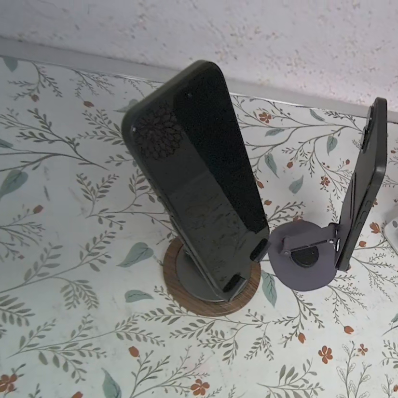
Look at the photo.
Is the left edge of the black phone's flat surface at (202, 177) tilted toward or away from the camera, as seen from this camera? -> toward
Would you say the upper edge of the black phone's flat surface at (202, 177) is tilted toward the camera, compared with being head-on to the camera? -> yep
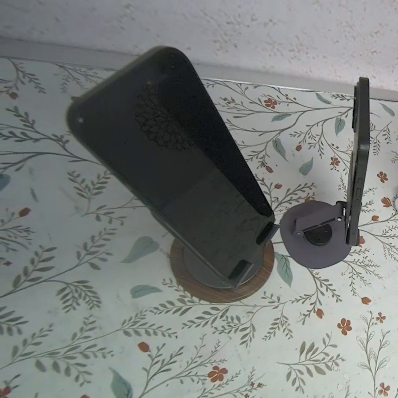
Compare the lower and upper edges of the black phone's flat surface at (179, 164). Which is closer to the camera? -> upper
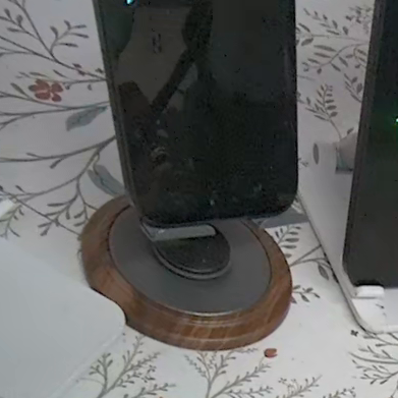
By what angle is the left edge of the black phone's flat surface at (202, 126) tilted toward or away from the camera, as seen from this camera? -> toward by 23°
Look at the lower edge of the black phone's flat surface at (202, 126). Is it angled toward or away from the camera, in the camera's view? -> away
